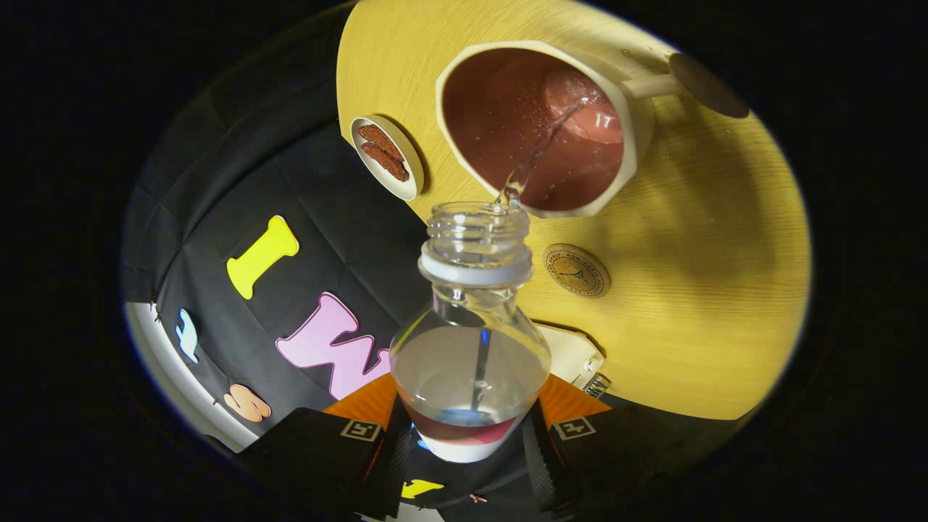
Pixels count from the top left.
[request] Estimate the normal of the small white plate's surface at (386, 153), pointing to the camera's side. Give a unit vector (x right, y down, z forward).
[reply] [-0.65, 0.68, -0.34]
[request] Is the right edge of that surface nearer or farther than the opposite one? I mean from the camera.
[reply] Nearer
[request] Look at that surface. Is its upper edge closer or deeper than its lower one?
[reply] Closer
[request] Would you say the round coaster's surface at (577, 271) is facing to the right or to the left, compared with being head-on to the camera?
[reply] Left
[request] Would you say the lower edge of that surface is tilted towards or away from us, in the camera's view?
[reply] Away
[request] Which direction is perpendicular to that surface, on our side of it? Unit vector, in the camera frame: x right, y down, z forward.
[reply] [-0.74, 0.63, -0.25]
